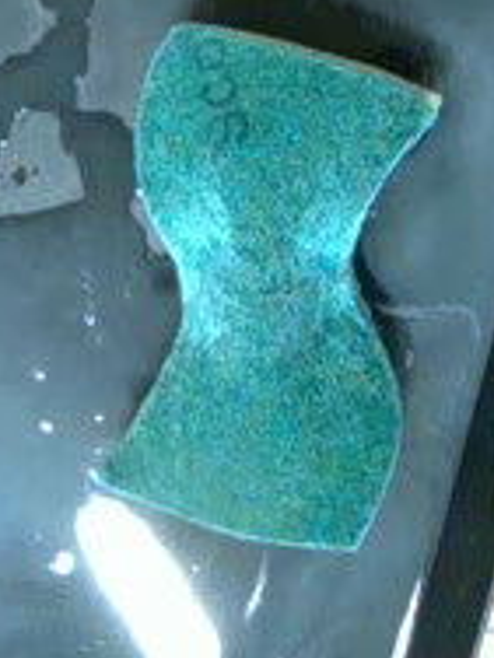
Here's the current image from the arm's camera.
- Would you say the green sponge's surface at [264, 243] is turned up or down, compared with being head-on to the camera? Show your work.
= Normal (right, down, forward): x=-0.02, y=0.29, z=-0.96
Result: Down.
